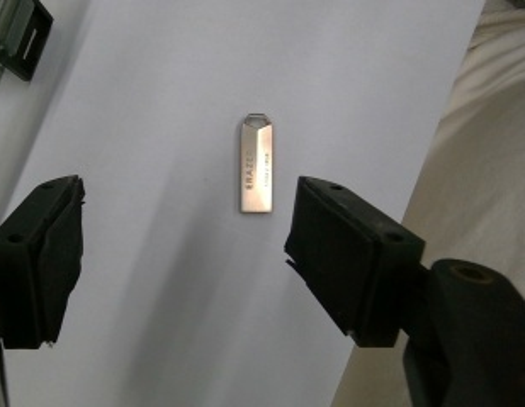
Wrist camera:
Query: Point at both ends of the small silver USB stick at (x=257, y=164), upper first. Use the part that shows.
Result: (x=260, y=114) and (x=254, y=213)
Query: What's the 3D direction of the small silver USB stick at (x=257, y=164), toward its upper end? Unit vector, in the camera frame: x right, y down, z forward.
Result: [0.06, -1.00, 0.02]
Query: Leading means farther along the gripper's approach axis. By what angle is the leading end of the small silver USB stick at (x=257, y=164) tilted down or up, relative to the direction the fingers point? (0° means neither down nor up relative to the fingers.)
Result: Up by 72 degrees.
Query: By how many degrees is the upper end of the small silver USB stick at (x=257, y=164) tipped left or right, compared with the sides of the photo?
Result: Right by 3 degrees.
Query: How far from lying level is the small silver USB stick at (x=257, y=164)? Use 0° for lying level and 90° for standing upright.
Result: 1 degree.
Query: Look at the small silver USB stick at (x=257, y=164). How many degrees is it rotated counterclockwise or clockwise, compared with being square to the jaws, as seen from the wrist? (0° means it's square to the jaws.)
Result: Clockwise by 4 degrees.
